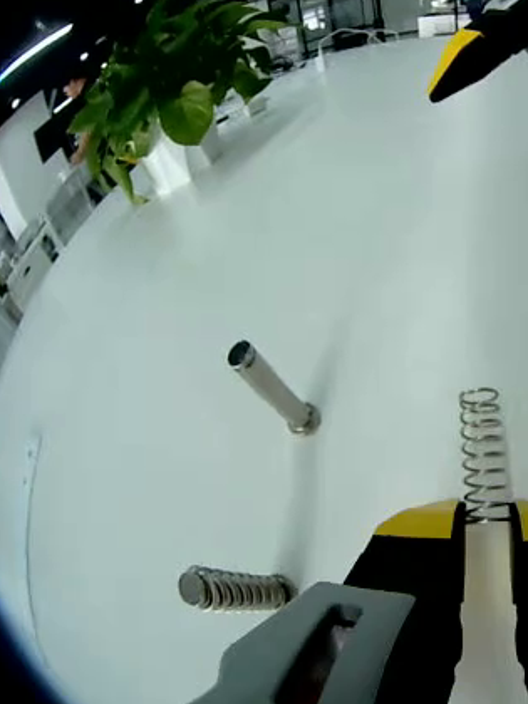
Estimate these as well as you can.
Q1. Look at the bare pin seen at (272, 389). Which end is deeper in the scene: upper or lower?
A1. The lower end

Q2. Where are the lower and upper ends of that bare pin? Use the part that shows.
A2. (313, 430) and (234, 345)

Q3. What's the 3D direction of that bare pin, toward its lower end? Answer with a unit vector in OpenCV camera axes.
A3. x=0.47, y=0.56, z=0.69

